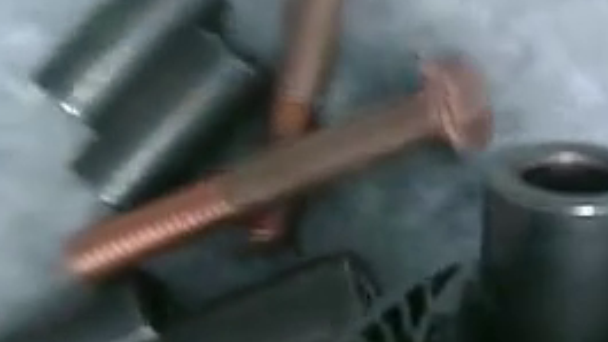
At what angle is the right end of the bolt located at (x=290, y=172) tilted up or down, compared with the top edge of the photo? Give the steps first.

Ends: right (x=488, y=90); left (x=65, y=264)
Result: Up by 22°

